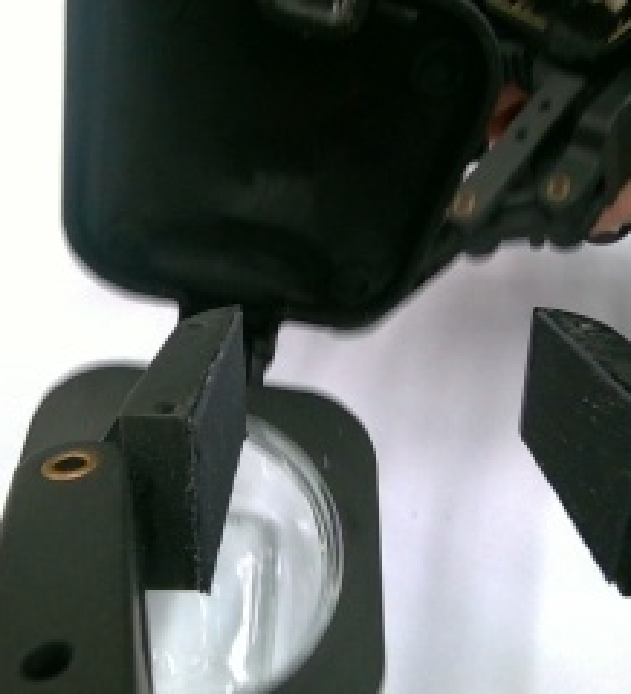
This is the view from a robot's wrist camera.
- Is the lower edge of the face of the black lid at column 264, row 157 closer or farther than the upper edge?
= Farther.
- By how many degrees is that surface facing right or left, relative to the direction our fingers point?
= Right by 4°.
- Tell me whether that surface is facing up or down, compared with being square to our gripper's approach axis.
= Down.
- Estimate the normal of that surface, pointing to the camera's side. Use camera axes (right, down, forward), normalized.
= (0.05, 0.68, -0.73)
